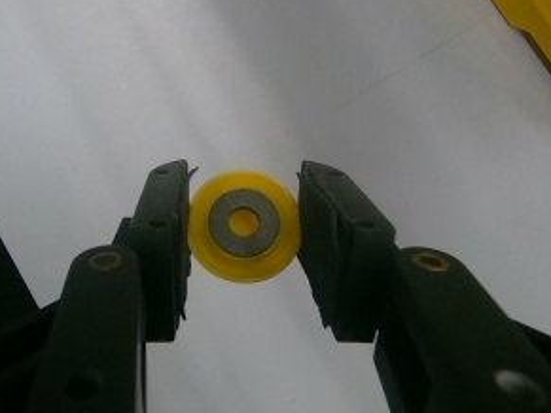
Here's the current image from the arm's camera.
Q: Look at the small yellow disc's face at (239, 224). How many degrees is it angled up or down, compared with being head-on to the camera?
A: down by 3°
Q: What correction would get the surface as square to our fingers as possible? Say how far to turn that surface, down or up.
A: turn it down by 20°
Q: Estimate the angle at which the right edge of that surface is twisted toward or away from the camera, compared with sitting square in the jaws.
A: toward the camera by 8°
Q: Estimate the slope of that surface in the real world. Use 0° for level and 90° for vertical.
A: 4°
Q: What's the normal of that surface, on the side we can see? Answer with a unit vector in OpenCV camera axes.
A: (0.03, 0.00, -1.00)
